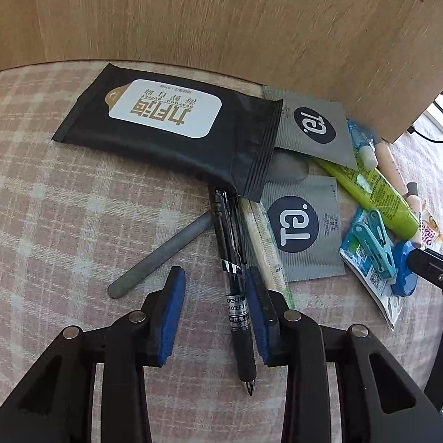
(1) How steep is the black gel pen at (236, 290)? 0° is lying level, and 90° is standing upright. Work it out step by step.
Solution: Ends: lower (249, 395); upper (221, 184)
Axis, upper to lower (right, down, forward): x=0.13, y=0.98, z=-0.13
Up: x=0.20, y=-0.18, z=-0.96
Result: 2°
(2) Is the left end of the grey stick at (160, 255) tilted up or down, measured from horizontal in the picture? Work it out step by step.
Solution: Ends: left (109, 295); right (212, 215)
Result: Down
